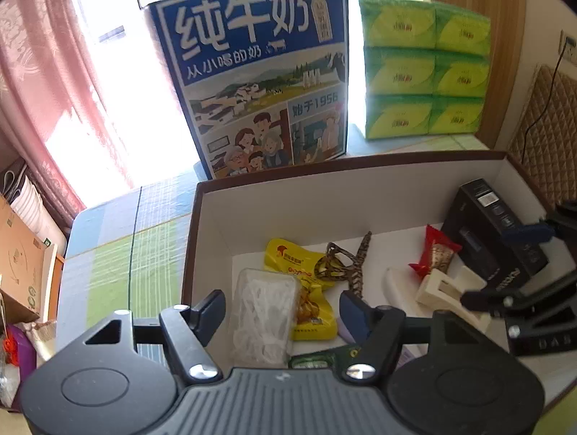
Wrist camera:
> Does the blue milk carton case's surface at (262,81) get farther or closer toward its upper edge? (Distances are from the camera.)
Closer
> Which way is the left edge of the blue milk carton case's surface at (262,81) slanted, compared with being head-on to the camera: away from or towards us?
Towards us
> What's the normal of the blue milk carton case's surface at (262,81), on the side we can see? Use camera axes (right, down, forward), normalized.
x=0.56, y=0.59, z=-0.58
